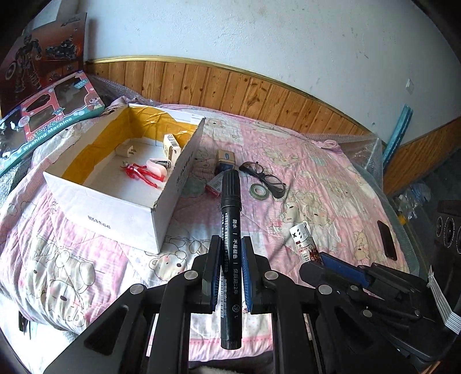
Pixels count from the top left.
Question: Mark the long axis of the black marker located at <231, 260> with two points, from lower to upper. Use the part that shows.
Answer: <232, 349> and <230, 169>

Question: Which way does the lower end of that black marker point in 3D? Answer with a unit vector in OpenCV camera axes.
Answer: (0.01, 0.87, -0.50)

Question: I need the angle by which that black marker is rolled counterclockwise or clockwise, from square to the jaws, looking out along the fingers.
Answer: CCW by 1°

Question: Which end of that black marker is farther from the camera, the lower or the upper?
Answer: upper

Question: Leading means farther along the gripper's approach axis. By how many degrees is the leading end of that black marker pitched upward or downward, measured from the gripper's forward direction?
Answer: up by 47°

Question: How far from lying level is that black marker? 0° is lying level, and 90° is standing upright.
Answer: 16°

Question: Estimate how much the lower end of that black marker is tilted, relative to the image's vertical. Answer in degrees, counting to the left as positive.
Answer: -1

